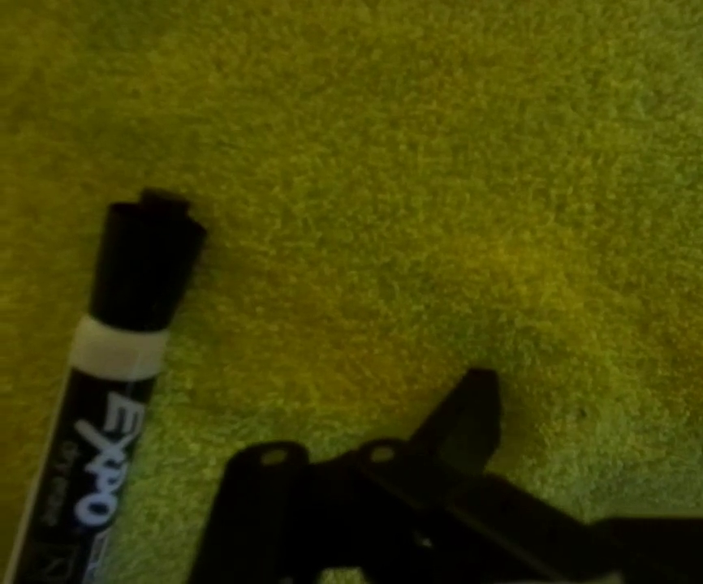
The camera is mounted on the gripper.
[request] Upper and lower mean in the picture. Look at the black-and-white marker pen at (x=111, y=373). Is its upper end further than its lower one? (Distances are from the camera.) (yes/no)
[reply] no
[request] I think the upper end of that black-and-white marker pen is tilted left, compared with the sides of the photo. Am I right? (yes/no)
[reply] no
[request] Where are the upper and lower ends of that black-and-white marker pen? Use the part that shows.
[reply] (x=164, y=191) and (x=49, y=583)
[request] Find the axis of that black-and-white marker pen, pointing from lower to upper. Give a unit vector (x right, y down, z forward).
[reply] [0.29, -0.94, -0.16]
